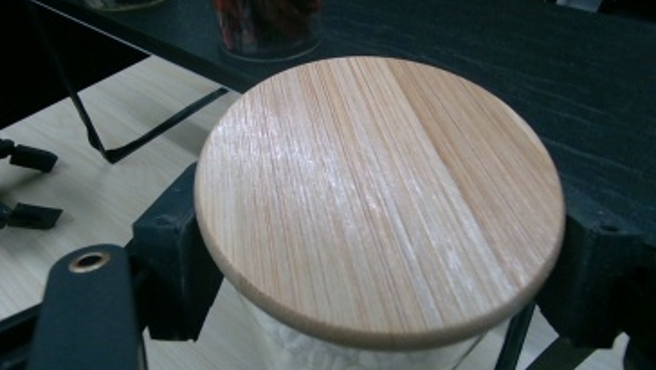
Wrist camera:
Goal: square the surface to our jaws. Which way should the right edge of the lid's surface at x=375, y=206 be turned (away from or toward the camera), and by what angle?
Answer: 0 degrees.
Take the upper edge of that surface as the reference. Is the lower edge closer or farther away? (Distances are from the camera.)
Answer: Closer.
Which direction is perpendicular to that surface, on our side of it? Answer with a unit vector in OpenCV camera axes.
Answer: (0.02, -0.64, -0.77)
